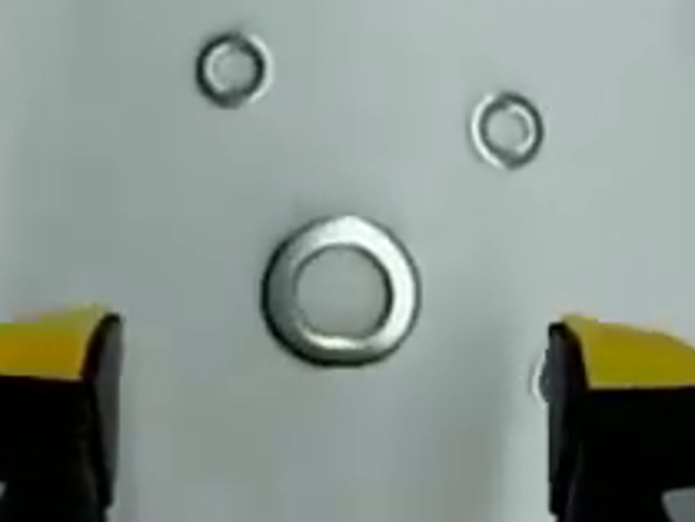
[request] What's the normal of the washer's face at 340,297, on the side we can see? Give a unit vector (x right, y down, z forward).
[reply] (0.08, -0.05, -1.00)
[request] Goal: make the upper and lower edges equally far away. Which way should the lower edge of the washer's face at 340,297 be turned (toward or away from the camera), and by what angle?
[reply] 0°
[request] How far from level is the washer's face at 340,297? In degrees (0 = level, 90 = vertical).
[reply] 0°
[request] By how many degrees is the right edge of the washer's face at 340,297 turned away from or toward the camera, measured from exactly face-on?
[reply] away by 4°
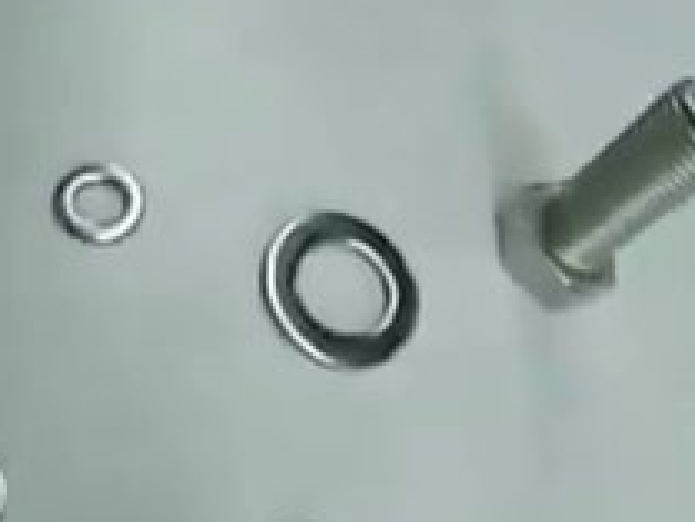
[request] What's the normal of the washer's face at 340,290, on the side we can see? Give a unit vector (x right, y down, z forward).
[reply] (0.36, -0.44, -0.82)
